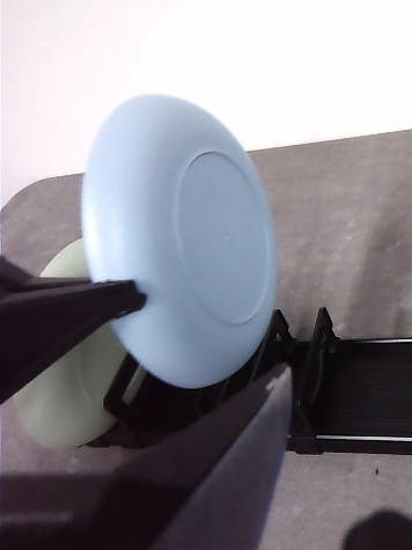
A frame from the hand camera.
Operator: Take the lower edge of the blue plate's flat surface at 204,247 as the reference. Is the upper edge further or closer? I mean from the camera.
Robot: further
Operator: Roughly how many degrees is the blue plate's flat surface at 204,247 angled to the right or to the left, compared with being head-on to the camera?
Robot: right by 53°
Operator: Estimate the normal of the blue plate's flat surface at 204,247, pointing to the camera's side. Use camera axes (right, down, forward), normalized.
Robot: (0.79, -0.13, -0.60)
